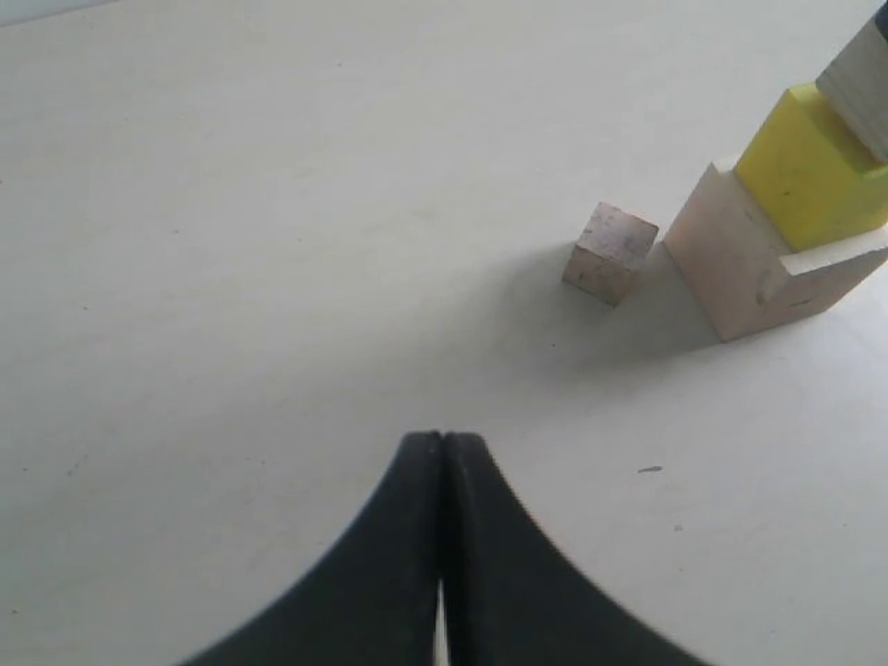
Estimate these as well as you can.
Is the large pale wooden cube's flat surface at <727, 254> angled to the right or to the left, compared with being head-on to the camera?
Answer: to the left
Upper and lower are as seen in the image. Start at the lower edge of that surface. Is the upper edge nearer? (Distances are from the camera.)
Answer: yes
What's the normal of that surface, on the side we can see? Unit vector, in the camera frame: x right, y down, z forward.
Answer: (-0.94, 0.27, -0.20)
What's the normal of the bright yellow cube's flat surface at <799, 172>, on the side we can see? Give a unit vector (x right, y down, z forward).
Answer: (-0.93, 0.29, -0.22)
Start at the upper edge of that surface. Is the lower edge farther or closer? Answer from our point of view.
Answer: farther
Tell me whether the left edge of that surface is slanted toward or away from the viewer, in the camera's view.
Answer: away from the viewer
